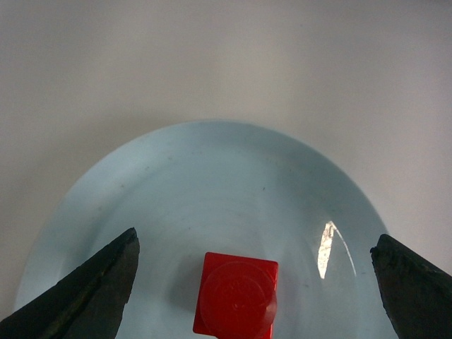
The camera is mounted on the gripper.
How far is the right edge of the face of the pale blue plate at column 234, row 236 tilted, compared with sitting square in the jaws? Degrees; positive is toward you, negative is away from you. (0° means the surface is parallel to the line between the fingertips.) 0
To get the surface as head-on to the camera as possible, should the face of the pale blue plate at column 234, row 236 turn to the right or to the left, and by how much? 0 deg
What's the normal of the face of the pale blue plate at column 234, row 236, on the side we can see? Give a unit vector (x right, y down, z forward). [-0.03, -0.32, -0.95]
